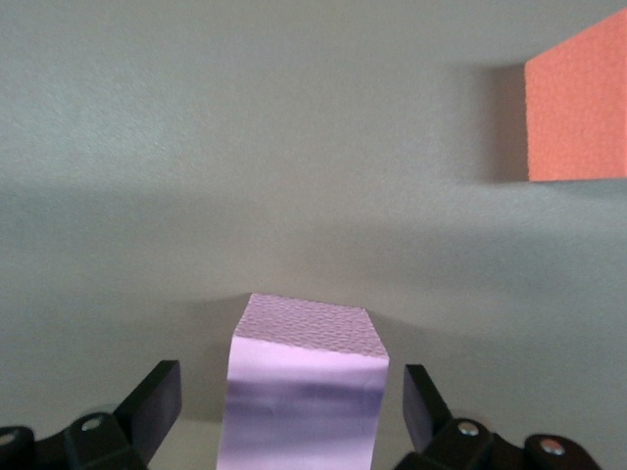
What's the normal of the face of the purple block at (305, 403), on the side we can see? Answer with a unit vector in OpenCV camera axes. [0.02, 0.10, -1.00]
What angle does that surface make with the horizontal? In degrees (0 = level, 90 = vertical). 1 deg
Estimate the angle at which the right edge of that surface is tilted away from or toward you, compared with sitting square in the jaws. 2 deg away
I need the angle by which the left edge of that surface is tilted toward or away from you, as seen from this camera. 0 deg
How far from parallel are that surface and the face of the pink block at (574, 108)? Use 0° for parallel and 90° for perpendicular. 89 deg
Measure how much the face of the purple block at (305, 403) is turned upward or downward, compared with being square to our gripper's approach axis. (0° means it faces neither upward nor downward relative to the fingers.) 1 deg down
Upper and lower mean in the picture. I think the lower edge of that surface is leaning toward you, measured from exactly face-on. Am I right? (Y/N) N
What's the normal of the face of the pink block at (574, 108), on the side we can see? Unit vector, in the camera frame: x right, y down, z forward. [-0.99, 0.12, -0.03]
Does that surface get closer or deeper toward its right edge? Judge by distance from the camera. Closer
